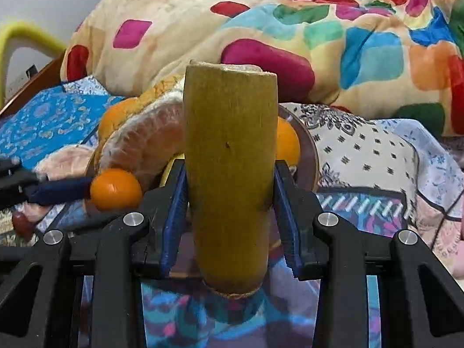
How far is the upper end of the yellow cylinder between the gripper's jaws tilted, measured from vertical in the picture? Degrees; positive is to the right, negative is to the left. -3
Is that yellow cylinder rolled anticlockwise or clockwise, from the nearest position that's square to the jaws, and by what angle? 3 degrees anticlockwise
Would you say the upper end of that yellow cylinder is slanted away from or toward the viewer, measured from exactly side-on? toward the viewer
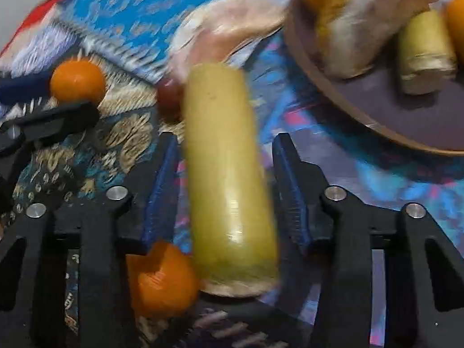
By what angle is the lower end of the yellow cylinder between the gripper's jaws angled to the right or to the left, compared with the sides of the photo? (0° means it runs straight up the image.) 6 degrees to the right
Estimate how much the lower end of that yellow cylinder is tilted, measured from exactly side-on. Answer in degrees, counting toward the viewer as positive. 27
